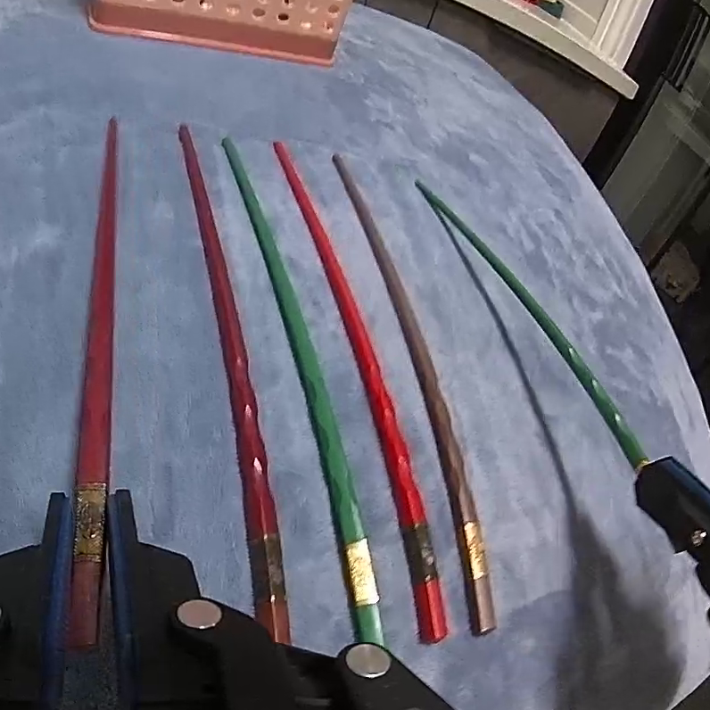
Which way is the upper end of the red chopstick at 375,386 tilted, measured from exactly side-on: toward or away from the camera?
Away.
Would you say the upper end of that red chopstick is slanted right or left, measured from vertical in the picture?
Left.
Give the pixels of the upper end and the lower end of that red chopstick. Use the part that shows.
275,142 and 435,642
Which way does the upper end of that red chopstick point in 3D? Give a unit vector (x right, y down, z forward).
[-0.29, -0.83, 0.48]
